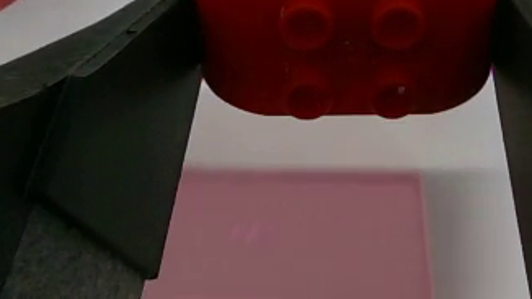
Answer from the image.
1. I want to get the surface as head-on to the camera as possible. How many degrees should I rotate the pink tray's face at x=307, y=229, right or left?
turn it 4° right
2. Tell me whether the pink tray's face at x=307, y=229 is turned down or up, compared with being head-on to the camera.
up
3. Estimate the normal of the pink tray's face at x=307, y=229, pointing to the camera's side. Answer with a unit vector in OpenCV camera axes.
[-0.07, -0.85, -0.52]
